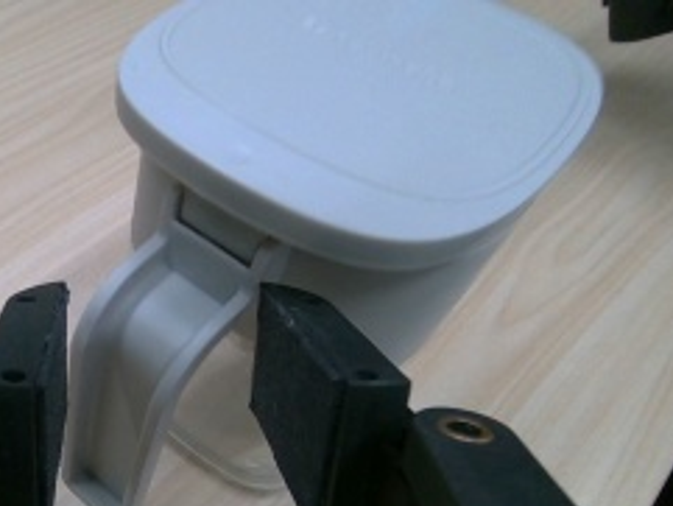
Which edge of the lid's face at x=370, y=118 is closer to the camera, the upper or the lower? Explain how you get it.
Normal (right, down, forward): (0.29, -0.67, -0.68)
Result: the lower edge

